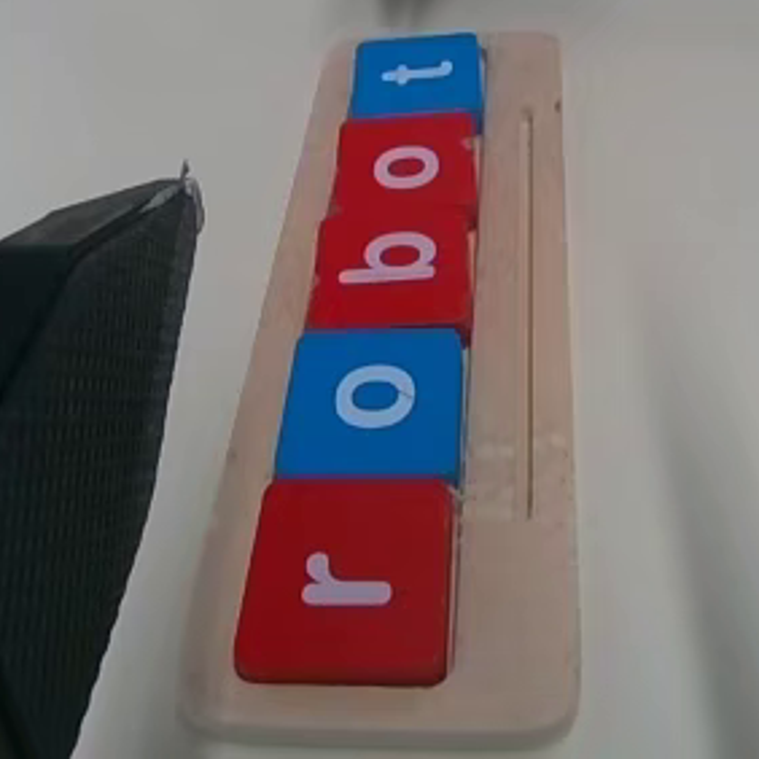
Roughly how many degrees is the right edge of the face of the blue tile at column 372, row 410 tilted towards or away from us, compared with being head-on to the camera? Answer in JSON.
{"direction": "towards", "degrees": 10}
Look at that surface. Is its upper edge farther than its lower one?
Yes
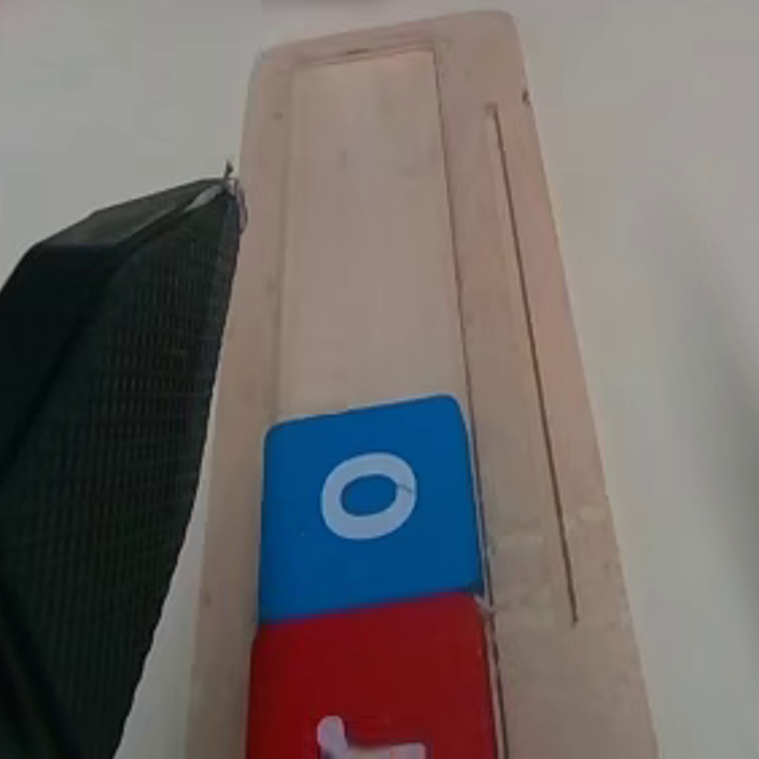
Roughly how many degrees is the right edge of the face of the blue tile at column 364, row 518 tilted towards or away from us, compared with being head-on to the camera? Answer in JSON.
{"direction": "towards", "degrees": 14}
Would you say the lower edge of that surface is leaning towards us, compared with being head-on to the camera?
Yes
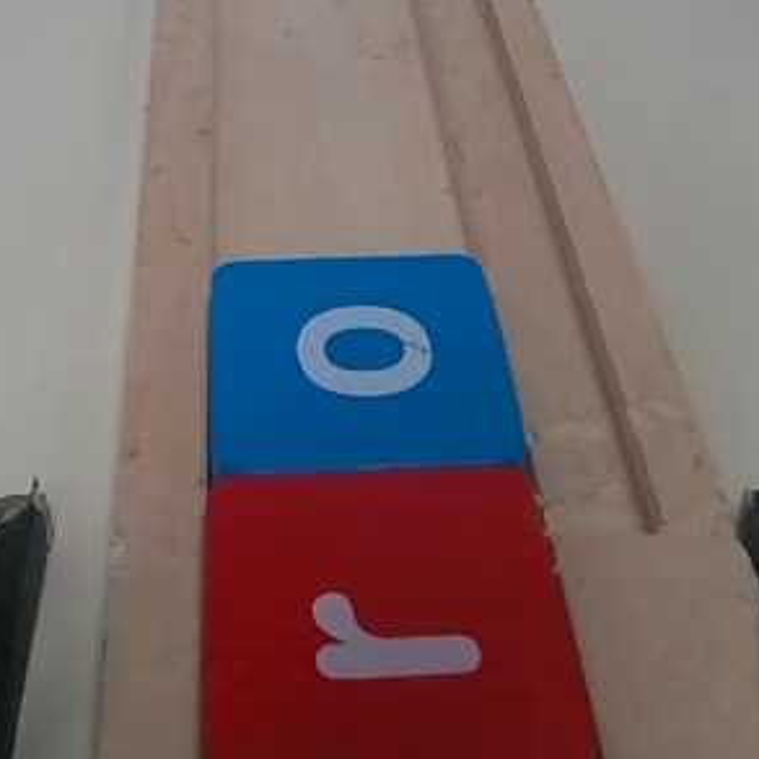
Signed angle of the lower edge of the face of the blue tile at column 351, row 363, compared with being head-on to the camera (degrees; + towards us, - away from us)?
43
